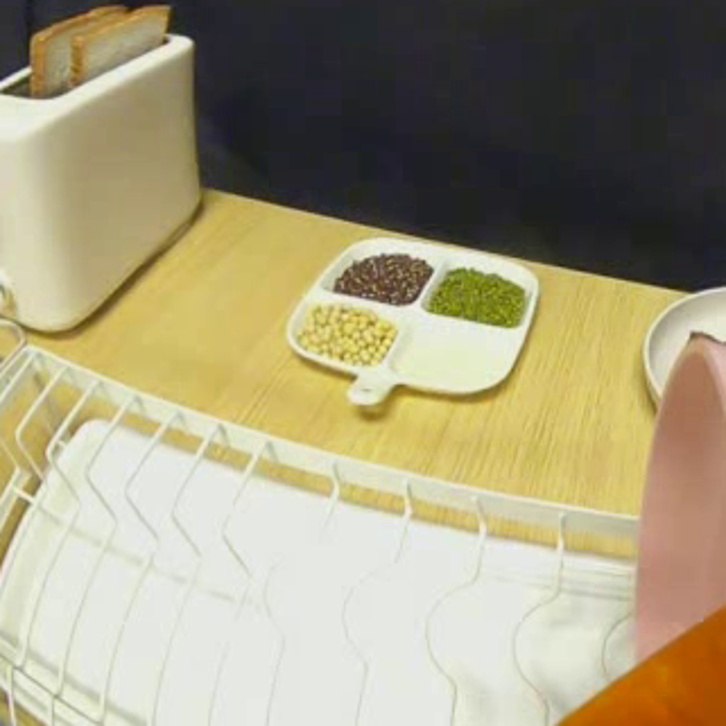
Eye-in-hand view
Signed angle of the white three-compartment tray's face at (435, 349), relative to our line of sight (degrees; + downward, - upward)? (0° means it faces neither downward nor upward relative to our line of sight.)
-51
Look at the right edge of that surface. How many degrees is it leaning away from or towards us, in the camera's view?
3° towards us
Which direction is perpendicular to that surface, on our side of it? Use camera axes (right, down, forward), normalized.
x=-0.10, y=-0.76, z=-0.65
